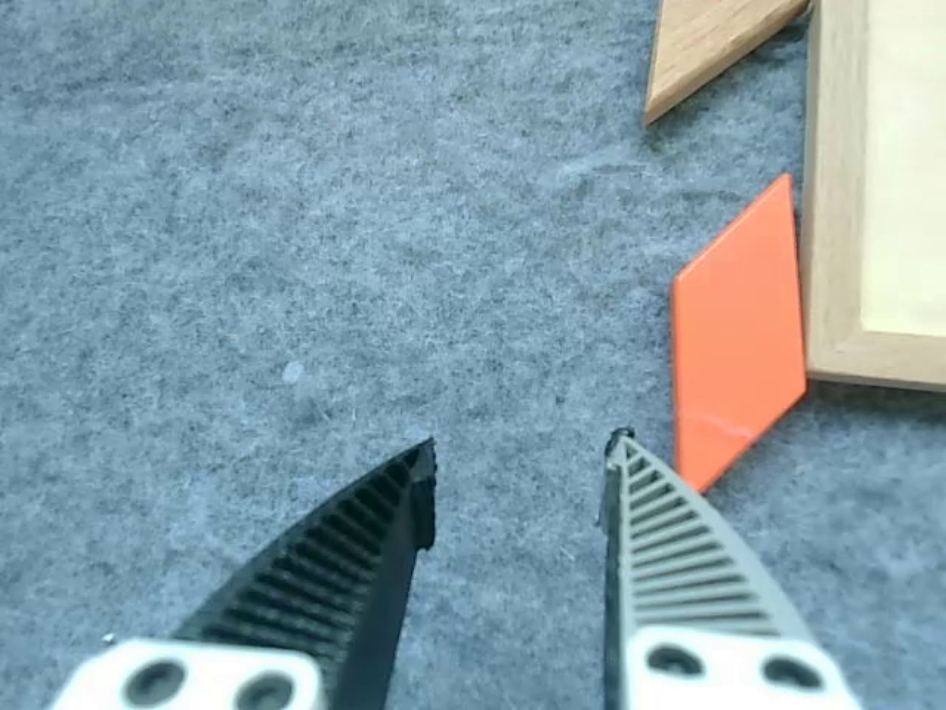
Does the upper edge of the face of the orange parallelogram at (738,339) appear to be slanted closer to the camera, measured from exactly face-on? No.
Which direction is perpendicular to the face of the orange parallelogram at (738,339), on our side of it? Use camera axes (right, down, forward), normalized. x=-0.18, y=-0.22, z=-0.96
